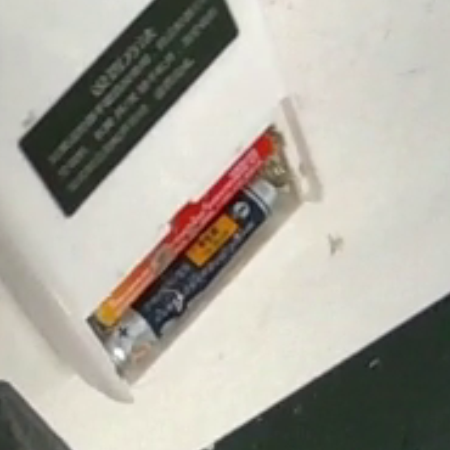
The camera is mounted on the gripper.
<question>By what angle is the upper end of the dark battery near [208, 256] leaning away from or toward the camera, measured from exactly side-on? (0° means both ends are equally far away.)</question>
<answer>22 deg away from the camera</answer>
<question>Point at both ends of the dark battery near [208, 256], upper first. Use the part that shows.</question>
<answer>[273, 184] and [146, 324]</answer>
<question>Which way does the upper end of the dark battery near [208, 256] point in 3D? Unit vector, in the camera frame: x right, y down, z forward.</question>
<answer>(0.61, -0.69, 0.39)</answer>
